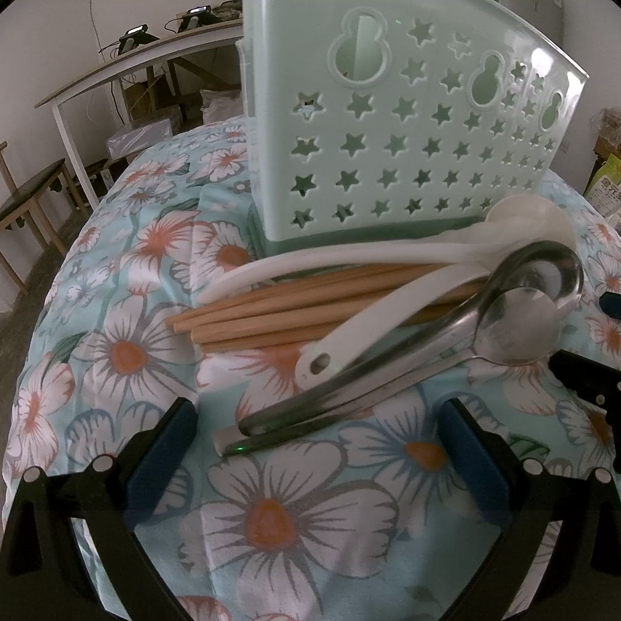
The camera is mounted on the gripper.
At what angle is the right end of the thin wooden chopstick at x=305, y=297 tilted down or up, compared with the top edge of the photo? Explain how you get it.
Ends: right x=440, y=270; left x=171, y=327
Result: 12° up
